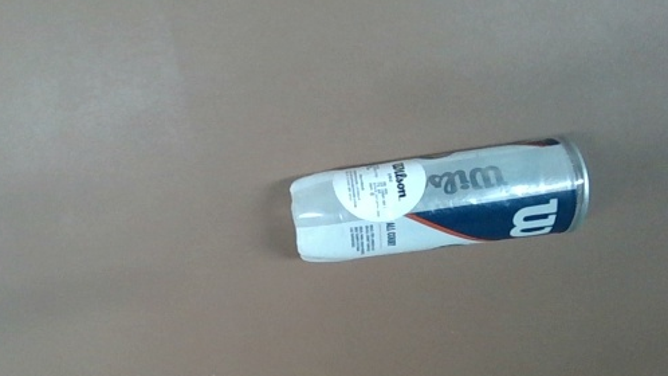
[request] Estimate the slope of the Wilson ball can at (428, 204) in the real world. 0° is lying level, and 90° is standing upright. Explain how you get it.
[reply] Ends: right (588, 178); left (293, 226)
Axis, left to right (right, down, forward): [0.99, -0.16, 0.03]
Up: [0.05, 0.18, -0.98]
Result: 1 degree
